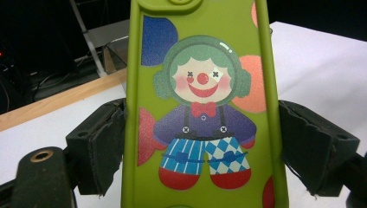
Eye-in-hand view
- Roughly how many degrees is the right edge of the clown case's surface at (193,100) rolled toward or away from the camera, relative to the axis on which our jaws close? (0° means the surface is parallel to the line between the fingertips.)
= Toward the camera by 1°
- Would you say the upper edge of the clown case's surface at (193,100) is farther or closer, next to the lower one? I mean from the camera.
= Farther
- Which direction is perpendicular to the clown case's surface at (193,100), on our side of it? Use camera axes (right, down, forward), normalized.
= [-0.01, -0.18, -0.98]
